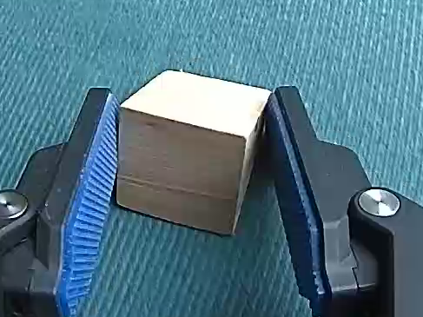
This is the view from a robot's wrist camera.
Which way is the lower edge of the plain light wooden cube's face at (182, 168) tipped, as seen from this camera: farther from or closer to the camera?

farther

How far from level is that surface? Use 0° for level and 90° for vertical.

52 degrees

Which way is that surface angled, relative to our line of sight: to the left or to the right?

left

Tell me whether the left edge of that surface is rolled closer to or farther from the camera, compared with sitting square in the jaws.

farther

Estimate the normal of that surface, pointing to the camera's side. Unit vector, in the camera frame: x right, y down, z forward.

(-0.28, 0.53, -0.80)

